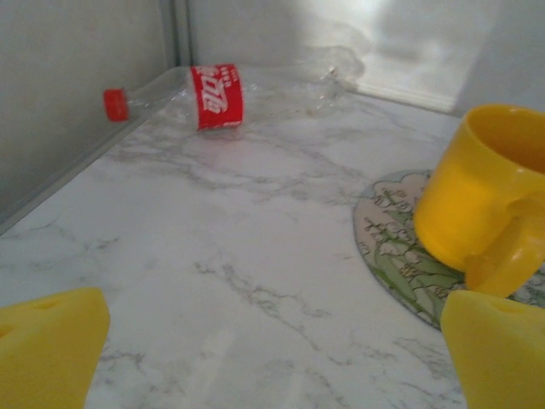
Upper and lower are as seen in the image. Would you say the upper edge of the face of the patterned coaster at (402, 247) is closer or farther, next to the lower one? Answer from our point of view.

Farther

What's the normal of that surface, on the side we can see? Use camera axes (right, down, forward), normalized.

[0.06, -0.72, -0.69]

